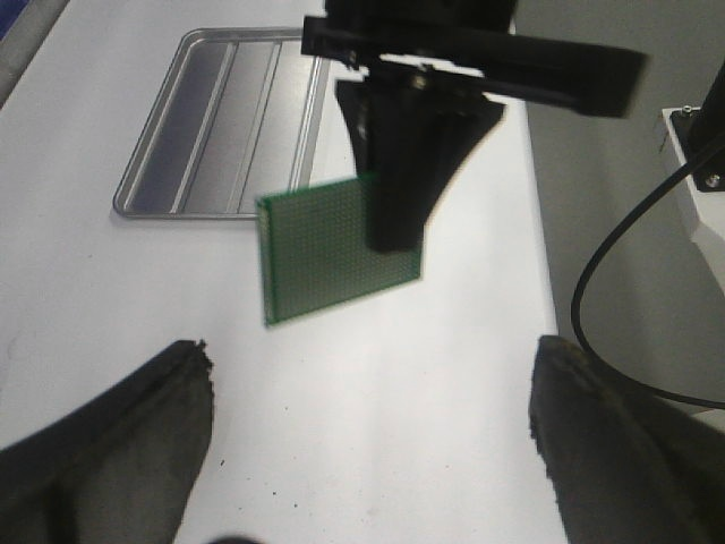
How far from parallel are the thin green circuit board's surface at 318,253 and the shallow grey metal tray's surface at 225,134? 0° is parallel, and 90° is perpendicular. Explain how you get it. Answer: Normal (right, down, forward): (0.46, 0.49, -0.74)
Other normal: (-0.08, -0.53, -0.84)
Result: 72°.
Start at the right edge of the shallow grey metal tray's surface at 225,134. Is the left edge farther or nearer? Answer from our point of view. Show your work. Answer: Normal (right, down, forward): (-0.08, -0.53, -0.84)
Result: Farther.
